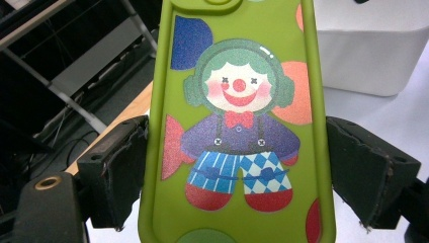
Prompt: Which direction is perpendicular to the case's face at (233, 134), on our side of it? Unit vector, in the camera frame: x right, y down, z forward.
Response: [-0.01, -0.25, -0.97]

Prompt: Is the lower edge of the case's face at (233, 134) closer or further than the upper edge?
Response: Closer.

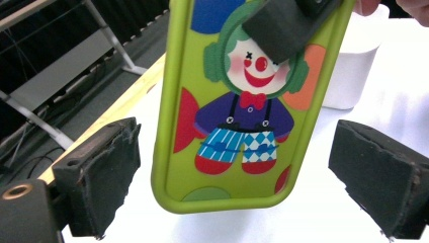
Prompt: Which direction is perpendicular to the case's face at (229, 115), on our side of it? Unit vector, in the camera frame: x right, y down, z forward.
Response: [0.23, 0.33, -0.91]

